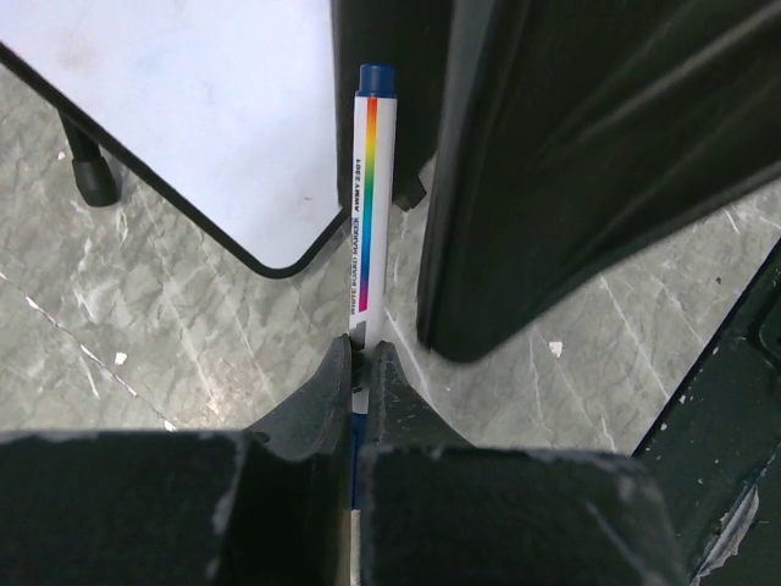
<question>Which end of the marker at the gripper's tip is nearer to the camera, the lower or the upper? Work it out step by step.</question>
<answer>Ends: lower 365,360; upper 376,64
Axis, upper to lower (right, down, forward): [-0.05, 0.93, 0.35]
Result: upper</answer>
